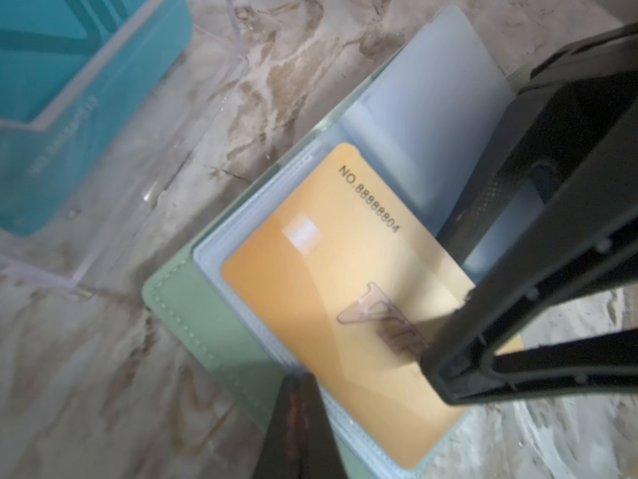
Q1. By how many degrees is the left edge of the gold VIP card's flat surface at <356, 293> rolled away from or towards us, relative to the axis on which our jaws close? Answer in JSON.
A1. {"direction": "none", "degrees": 0}

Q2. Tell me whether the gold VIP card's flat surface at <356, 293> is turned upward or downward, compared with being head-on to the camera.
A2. Down

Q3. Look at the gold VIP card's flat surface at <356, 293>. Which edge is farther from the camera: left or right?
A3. Right

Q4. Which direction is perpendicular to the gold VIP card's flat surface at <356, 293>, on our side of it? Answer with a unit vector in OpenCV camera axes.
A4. (0.08, 0.08, -0.99)

